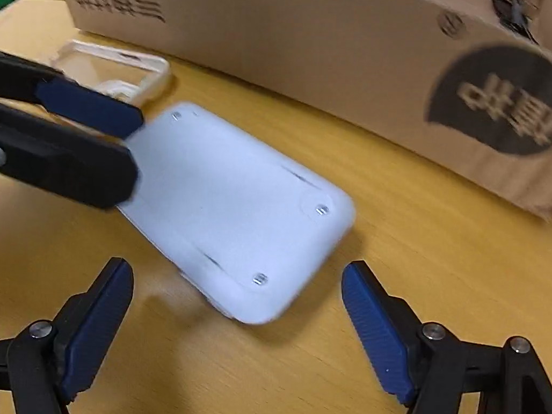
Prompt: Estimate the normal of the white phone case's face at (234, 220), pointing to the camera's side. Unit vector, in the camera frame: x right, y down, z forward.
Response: x=-0.03, y=-0.52, z=-0.85

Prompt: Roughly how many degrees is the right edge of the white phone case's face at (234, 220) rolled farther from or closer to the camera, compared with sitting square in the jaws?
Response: closer by 8°

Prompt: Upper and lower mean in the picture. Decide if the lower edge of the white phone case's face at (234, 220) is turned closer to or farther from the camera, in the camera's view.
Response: closer

